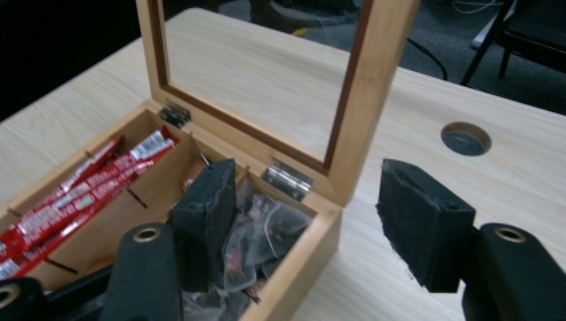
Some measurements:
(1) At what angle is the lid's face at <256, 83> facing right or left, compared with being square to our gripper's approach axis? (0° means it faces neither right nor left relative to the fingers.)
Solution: Left by 36°.
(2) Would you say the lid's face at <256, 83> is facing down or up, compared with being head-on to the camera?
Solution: Down.
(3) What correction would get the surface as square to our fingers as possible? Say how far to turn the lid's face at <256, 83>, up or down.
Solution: Turn it up by 11°.
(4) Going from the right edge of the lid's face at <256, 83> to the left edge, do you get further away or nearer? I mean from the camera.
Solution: Further away.
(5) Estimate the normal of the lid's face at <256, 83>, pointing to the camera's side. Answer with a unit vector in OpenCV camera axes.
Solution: [-0.57, 0.39, -0.72]
